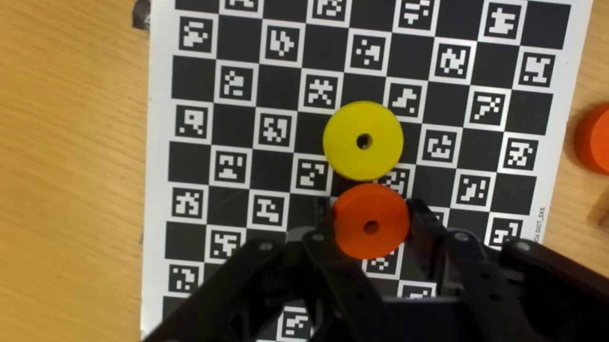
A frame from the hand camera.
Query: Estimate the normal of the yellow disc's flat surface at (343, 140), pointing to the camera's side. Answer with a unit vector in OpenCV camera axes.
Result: x=-0.03, y=0.11, z=-0.99
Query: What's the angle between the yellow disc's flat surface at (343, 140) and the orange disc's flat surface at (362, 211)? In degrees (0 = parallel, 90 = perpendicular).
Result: 10 degrees
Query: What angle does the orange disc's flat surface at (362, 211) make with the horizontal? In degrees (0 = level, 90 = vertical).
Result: 8 degrees
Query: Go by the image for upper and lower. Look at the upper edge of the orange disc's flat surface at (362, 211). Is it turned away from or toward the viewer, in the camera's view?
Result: Toward the viewer
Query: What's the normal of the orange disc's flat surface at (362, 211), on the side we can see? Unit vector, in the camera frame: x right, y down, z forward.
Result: x=0.02, y=0.27, z=-0.96
